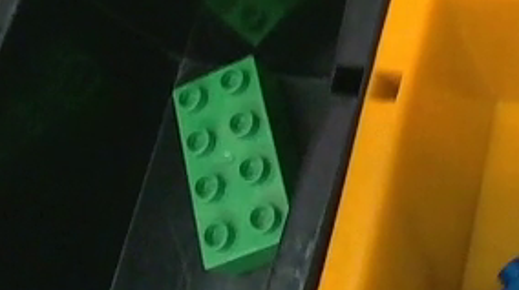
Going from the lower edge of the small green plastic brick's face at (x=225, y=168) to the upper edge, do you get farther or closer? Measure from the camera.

farther

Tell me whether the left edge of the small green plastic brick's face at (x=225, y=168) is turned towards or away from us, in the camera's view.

away from us

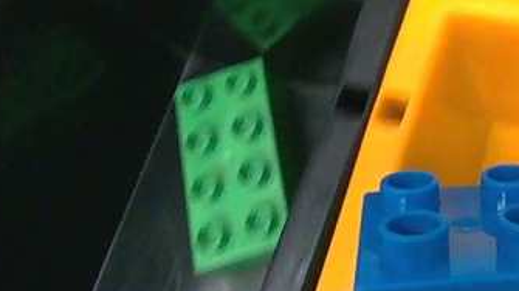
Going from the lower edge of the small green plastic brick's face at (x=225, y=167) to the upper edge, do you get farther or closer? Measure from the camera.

farther

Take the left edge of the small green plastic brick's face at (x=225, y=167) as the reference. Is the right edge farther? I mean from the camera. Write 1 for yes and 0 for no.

0

